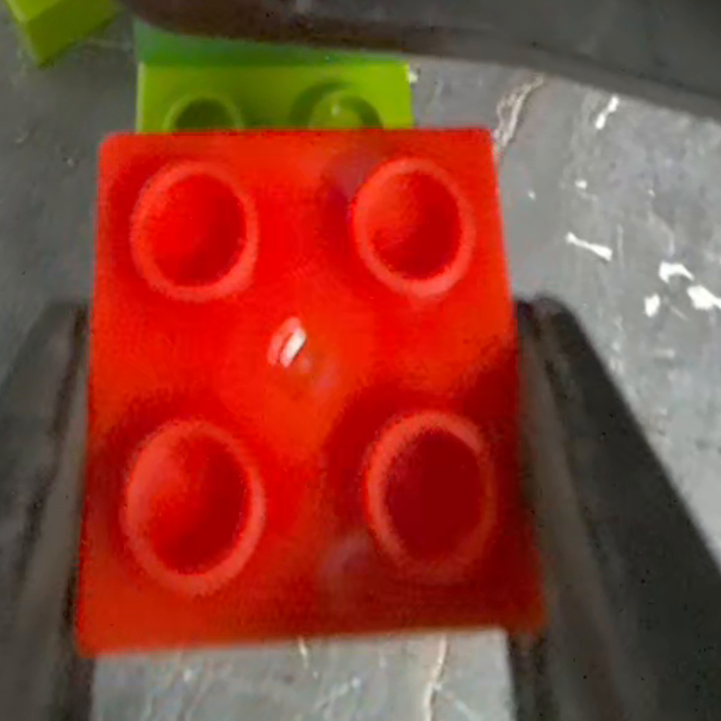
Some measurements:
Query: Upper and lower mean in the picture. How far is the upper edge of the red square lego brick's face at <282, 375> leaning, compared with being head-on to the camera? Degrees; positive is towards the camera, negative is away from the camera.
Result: 0
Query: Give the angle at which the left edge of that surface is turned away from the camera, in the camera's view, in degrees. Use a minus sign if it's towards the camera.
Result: -3
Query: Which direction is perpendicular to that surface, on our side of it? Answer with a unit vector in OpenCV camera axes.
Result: (0.11, -0.01, -0.99)
